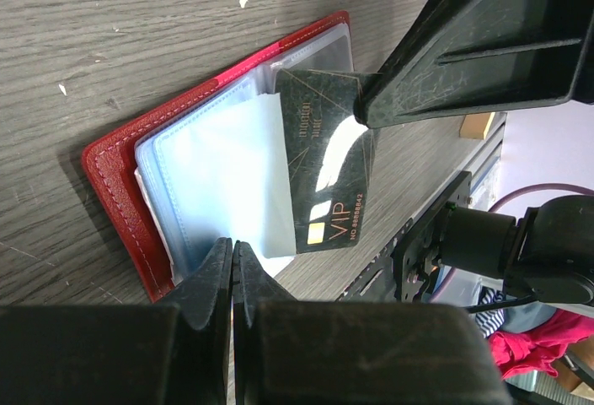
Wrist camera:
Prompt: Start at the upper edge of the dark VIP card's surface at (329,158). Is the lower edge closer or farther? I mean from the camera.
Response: Farther.

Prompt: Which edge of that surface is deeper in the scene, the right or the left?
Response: Right.

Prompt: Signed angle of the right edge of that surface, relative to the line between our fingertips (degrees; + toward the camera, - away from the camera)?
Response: -17

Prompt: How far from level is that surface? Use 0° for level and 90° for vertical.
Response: 28°.

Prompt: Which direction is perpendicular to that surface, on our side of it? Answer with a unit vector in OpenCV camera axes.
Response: (0.44, 0.29, -0.85)

